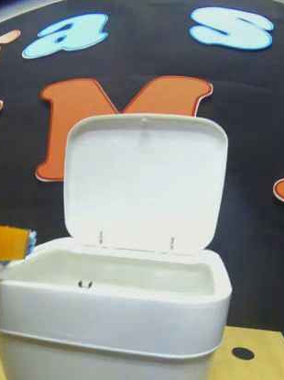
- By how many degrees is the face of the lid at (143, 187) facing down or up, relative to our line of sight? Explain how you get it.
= Normal (right, down, forward): (-0.18, 0.01, -0.98)
Result: 0°.
